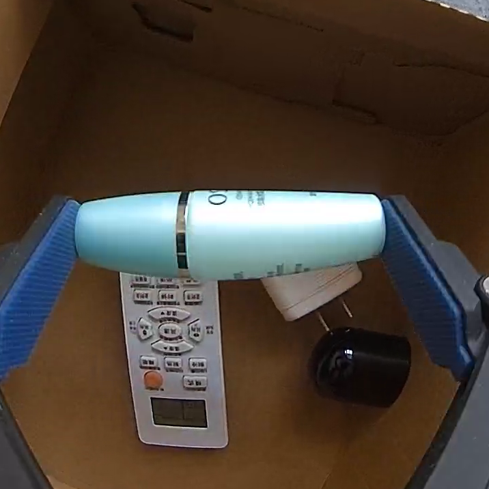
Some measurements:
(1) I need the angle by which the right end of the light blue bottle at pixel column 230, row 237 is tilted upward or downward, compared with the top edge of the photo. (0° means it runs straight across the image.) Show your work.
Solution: Ends: right column 384, row 224; left column 75, row 235
Result: Upward by 2 deg.
